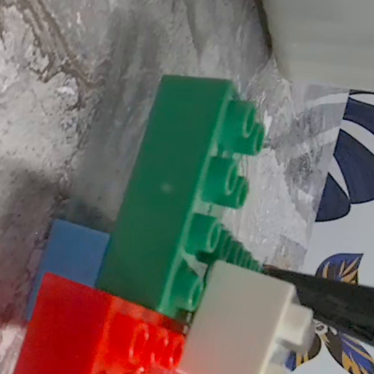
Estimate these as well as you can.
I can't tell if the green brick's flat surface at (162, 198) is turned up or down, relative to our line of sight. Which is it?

Up.

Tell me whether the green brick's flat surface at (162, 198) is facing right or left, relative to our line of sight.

Left.

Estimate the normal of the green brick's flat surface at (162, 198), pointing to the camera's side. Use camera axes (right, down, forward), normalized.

[-0.24, -0.27, -0.93]

